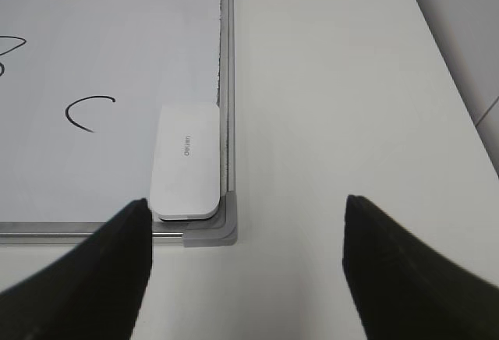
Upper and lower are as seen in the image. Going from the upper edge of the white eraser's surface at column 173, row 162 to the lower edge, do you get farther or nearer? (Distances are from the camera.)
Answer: Nearer
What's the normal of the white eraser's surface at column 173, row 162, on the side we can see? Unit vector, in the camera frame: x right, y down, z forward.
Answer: [0.03, -0.62, -0.79]
